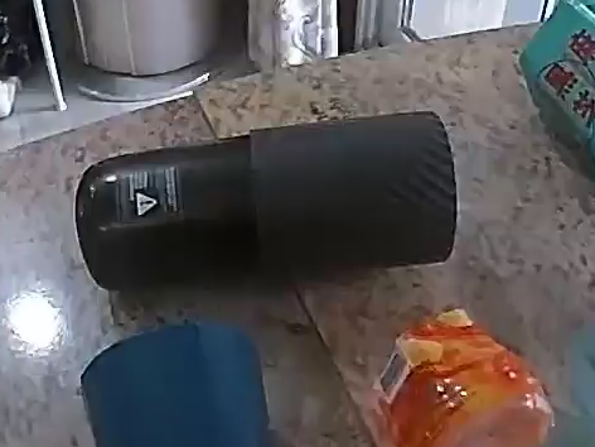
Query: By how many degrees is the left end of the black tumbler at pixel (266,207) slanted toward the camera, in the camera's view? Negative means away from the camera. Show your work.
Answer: Ends: left (77,234); right (456,187)
Axis, right to left (right, down, forward): [-0.99, 0.12, -0.03]
Result: 0
